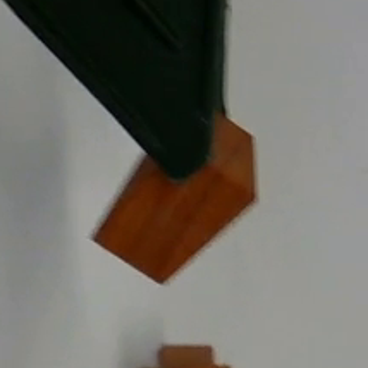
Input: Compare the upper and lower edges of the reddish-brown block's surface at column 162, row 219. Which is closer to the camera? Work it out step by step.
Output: Normal (right, down, forward): x=0.03, y=0.42, z=-0.91
Result: Upper.
